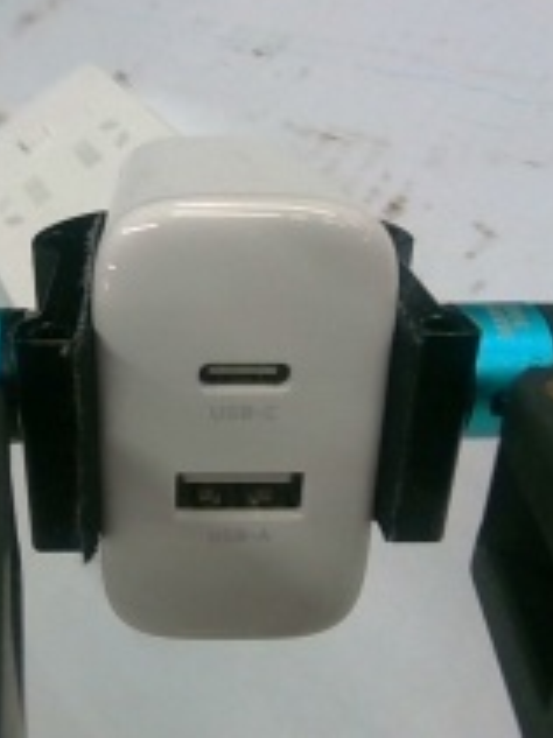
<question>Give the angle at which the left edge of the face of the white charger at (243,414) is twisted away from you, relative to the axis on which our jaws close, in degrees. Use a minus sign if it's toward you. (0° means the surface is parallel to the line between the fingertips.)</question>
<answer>2</answer>
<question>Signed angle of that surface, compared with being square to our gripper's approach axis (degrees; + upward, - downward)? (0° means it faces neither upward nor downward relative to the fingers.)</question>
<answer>-2</answer>
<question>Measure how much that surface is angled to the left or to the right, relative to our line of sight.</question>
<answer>Right by 5°.</answer>
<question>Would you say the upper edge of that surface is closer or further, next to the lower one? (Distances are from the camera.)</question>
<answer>Closer.</answer>
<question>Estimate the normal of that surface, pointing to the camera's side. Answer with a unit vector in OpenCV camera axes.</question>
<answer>x=0.12, y=0.41, z=-0.91</answer>
